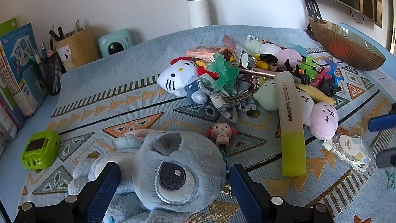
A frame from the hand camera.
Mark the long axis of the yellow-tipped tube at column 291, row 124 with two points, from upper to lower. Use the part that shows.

column 282, row 71 and column 293, row 177

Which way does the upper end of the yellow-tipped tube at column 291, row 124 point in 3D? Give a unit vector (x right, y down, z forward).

x=0.13, y=-0.87, z=0.48

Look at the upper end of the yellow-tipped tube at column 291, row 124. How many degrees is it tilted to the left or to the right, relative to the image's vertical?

6° left.

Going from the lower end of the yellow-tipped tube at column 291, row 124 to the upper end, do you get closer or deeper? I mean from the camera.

Deeper.

